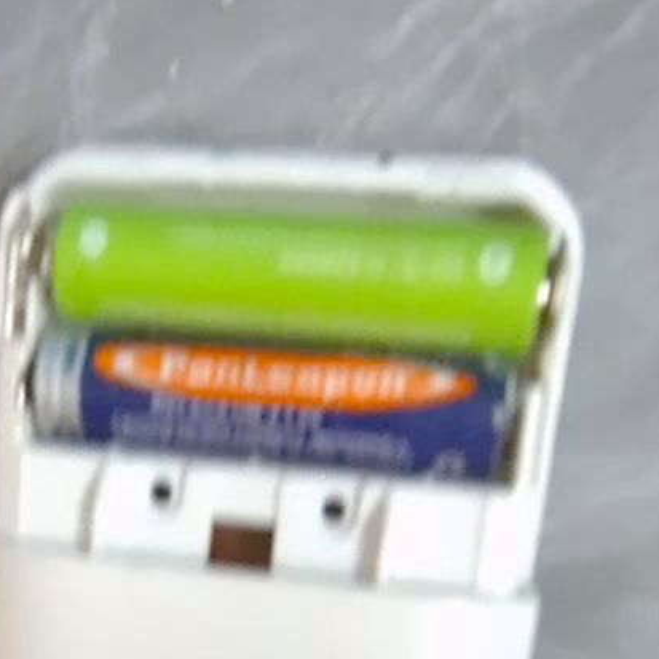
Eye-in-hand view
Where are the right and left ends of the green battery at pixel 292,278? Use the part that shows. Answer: 547,296 and 50,260
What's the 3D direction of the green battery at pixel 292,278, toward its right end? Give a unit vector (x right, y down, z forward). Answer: x=0.99, y=0.10, z=-0.07
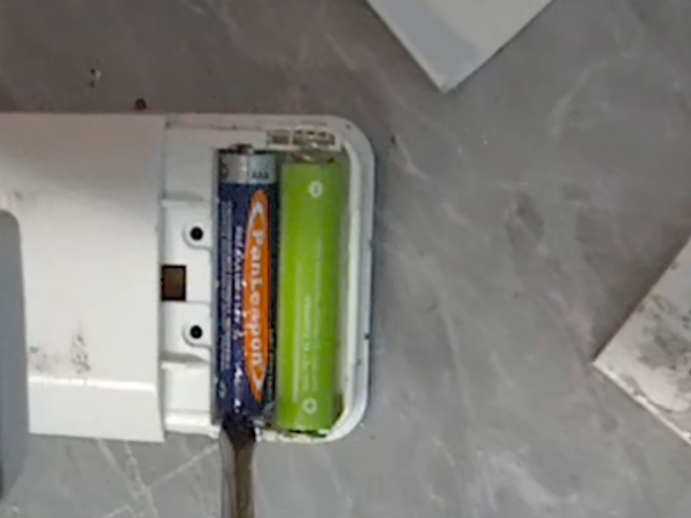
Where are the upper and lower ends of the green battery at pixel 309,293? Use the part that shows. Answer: 313,150 and 306,436
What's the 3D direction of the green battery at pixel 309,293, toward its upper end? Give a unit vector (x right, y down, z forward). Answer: x=0.03, y=-1.00, z=-0.03
